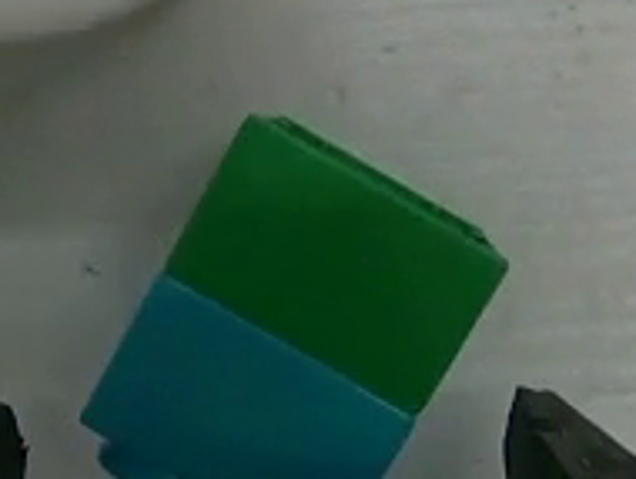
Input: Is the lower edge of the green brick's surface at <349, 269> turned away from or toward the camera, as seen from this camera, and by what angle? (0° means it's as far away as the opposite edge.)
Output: 6 degrees away from the camera
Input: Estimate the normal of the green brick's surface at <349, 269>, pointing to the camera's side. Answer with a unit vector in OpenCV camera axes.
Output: [-0.04, 0.08, -1.00]
